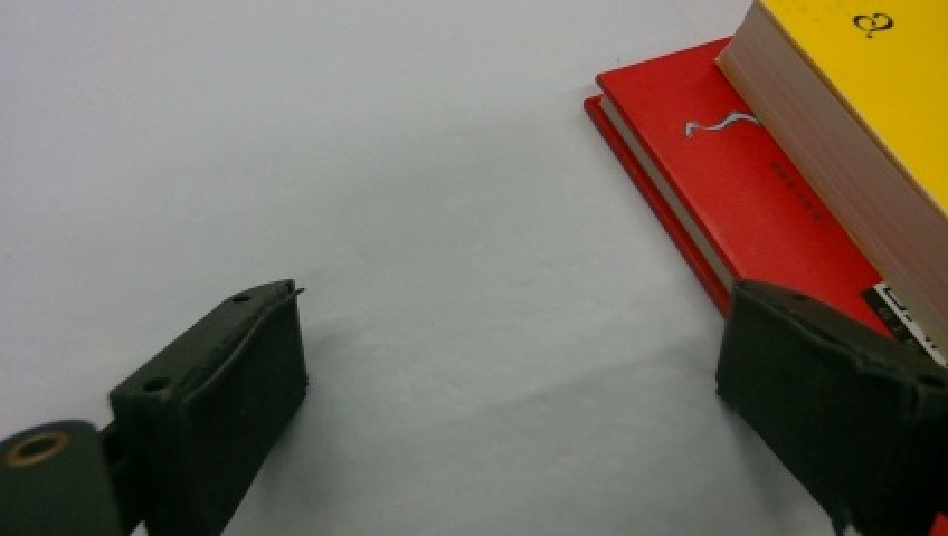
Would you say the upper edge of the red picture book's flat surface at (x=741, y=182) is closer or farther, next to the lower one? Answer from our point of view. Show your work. Normal (right, down, forward): x=-0.01, y=-0.43, z=-0.90
Result: Farther.
